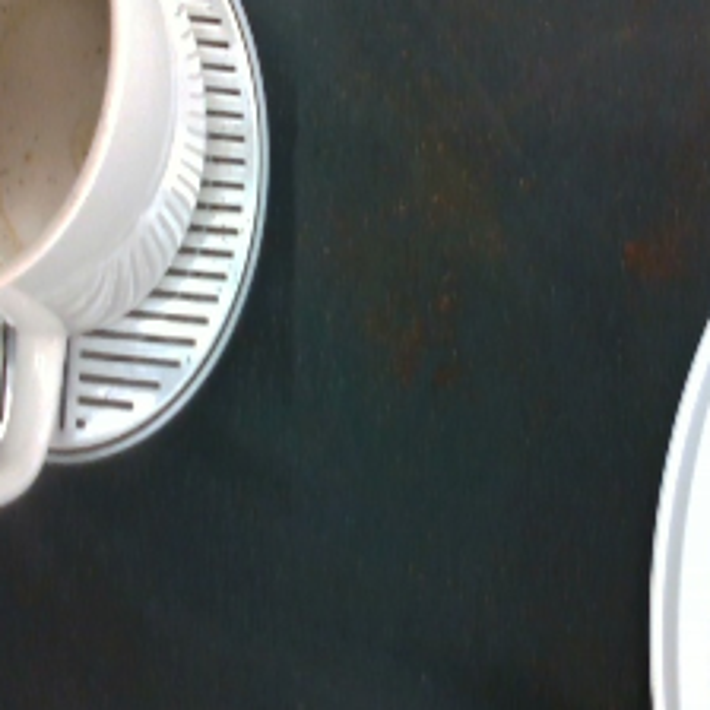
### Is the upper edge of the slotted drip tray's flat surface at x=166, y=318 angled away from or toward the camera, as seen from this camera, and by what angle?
3° away

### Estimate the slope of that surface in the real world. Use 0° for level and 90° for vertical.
2°

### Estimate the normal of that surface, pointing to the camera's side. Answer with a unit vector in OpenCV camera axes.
[-0.03, -0.01, -1.00]

